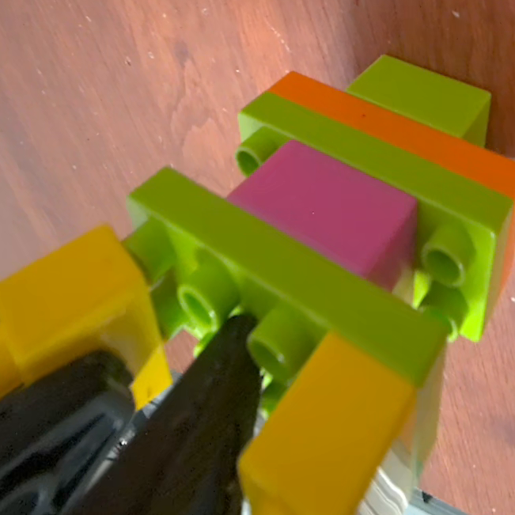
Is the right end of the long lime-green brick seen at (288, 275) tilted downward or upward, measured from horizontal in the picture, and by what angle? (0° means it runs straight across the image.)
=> 29 degrees down
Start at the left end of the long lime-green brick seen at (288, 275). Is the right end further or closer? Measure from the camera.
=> closer
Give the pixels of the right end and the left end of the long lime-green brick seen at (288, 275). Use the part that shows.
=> (439, 359) and (134, 190)
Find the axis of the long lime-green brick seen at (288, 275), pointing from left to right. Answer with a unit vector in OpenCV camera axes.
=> (0.76, 0.41, -0.50)
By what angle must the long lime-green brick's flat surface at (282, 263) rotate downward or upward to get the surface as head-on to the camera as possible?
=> turn it 34 degrees down
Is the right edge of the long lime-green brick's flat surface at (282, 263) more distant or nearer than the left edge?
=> nearer
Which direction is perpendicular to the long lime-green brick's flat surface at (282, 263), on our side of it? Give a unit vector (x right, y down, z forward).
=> (-0.20, -0.56, -0.80)
